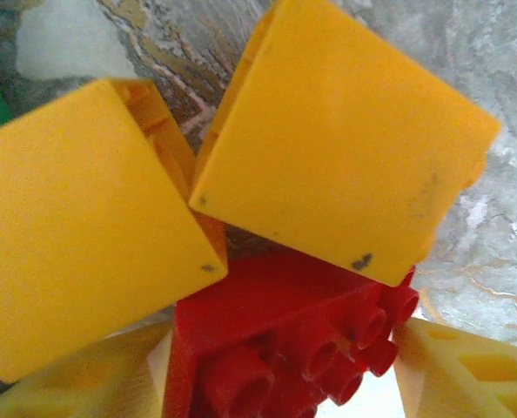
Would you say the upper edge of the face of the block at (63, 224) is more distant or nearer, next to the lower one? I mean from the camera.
nearer
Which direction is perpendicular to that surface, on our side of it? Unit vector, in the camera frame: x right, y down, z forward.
[0.08, 0.34, -0.94]
